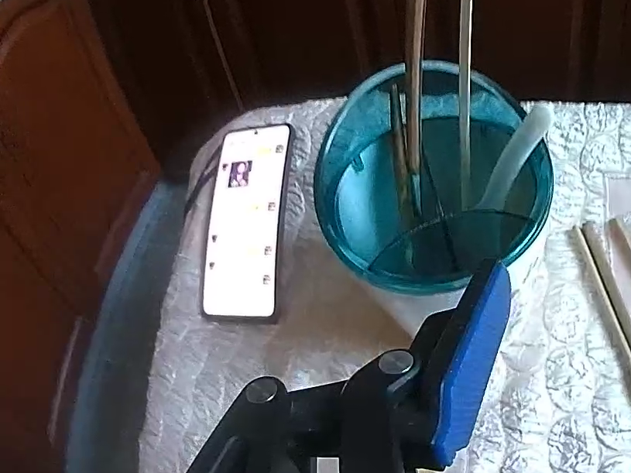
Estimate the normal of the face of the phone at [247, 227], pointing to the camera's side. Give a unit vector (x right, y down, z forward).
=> [-0.41, -0.32, -0.86]
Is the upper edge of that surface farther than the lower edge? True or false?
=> true
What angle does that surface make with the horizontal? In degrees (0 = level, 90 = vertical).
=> 18°
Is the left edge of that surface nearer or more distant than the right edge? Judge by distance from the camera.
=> more distant
